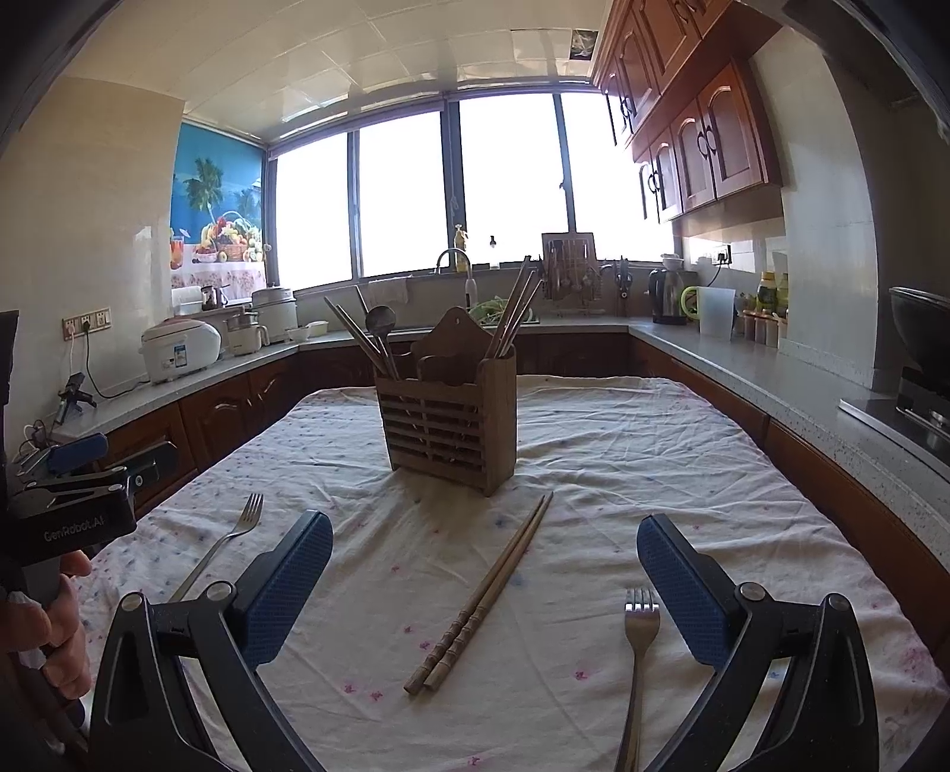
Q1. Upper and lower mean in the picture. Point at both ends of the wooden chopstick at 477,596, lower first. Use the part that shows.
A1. 406,691 and 543,495

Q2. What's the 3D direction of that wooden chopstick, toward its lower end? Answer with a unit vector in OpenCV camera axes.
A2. (-0.45, 0.23, -0.86)

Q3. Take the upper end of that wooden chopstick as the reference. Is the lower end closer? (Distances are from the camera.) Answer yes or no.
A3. yes

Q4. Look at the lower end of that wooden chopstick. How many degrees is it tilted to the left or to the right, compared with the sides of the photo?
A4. 35 deg to the left

